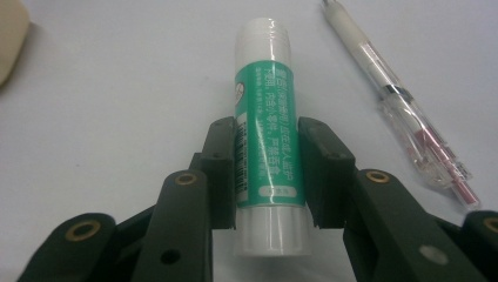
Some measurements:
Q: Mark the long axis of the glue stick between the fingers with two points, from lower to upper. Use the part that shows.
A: column 269, row 255 and column 265, row 18
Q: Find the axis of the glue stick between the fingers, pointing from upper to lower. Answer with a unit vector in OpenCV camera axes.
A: (-0.01, 0.94, -0.35)
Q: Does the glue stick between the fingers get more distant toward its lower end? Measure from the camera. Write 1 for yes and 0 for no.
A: 0
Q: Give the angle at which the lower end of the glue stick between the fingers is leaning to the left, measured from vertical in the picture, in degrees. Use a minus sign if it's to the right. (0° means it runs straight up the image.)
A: -1
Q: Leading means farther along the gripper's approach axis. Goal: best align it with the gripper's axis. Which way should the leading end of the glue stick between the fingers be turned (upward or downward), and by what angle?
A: Turn it down by 53°.
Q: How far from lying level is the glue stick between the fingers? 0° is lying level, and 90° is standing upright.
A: 7°.
